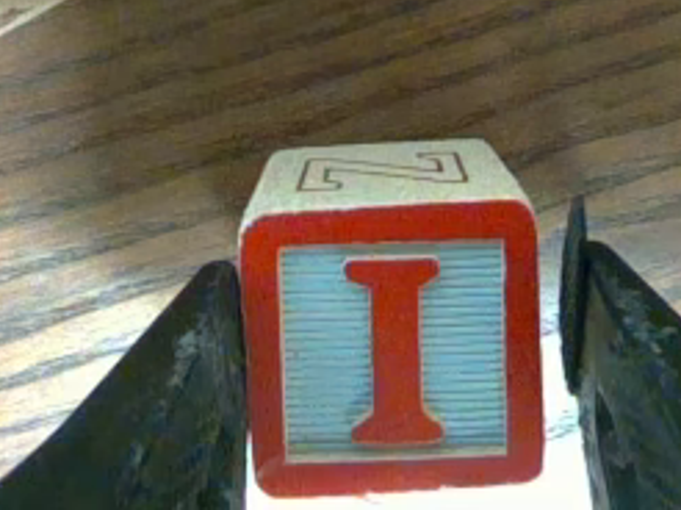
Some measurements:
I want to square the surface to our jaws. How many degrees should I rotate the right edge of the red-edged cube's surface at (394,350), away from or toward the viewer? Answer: Turn it 1 degree toward the viewer.
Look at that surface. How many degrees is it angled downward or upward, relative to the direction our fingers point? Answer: 23 degrees up.
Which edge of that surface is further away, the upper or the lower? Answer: Lower.
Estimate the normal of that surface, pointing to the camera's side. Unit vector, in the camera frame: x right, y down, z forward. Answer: [-0.05, 0.29, -0.96]
